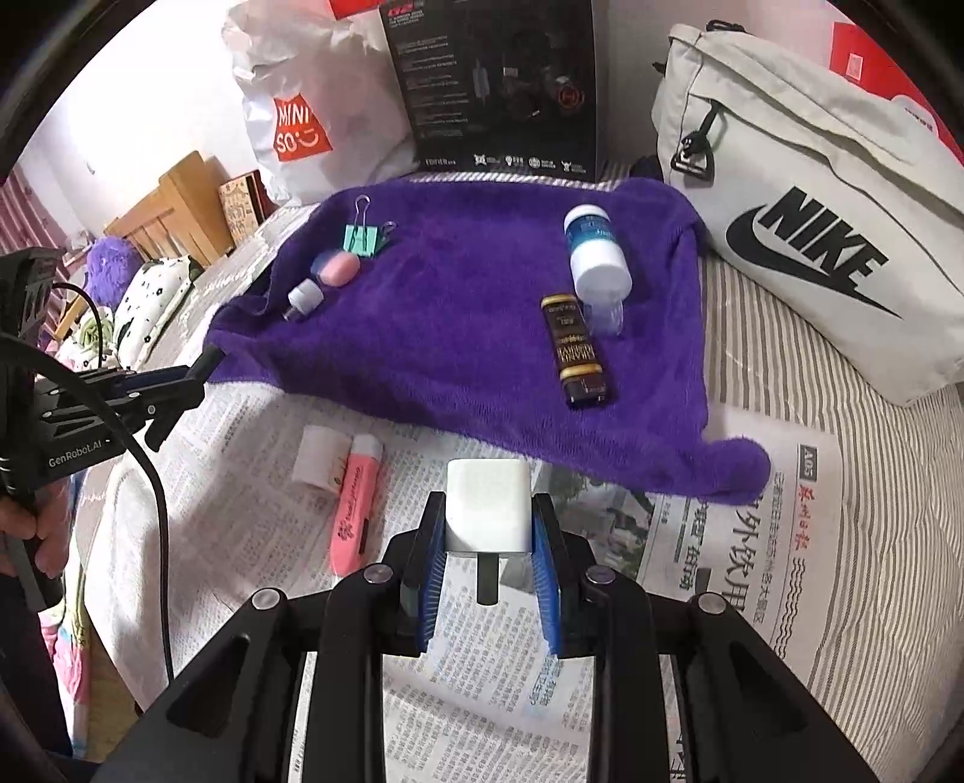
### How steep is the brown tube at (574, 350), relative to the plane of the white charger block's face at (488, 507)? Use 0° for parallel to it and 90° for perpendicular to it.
5 degrees

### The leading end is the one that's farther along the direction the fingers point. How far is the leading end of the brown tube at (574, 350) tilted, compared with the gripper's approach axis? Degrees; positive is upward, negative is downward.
45

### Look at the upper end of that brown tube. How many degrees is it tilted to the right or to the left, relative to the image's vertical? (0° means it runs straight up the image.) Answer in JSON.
{"direction": "left", "degrees": 17}

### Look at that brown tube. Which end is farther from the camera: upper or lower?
the upper end

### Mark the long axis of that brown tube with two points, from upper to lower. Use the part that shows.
(556, 293) and (590, 407)

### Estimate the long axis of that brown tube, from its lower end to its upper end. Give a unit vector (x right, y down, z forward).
(-0.09, -0.83, 0.55)

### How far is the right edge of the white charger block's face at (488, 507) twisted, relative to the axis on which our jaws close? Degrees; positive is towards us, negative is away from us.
6

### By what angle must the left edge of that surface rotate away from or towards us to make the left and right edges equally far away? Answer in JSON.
{"turn": "towards", "degrees": 6}

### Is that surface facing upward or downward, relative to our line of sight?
up

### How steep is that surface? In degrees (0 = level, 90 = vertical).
5 degrees

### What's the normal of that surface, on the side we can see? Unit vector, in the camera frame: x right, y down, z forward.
(-0.11, -0.47, -0.88)

